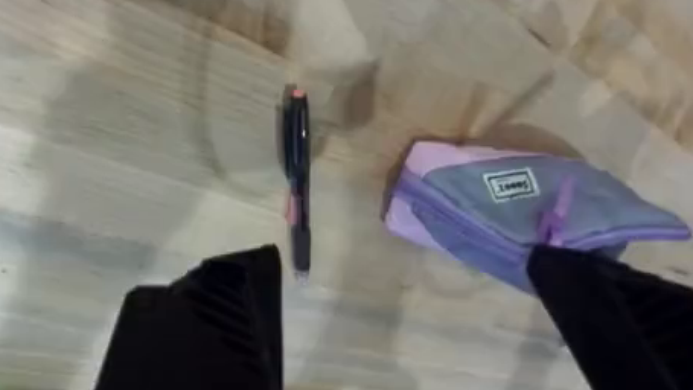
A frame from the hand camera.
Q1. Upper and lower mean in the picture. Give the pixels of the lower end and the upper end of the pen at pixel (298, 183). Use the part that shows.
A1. (302, 276) and (294, 87)

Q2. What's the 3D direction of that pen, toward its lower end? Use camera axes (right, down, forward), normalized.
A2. [0.00, 0.87, 0.49]

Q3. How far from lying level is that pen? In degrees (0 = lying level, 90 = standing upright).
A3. 1 degree

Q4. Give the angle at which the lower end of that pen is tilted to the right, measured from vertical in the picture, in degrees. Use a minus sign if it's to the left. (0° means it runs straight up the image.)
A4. 2

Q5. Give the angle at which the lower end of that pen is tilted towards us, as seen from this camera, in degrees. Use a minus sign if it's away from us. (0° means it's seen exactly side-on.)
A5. -29

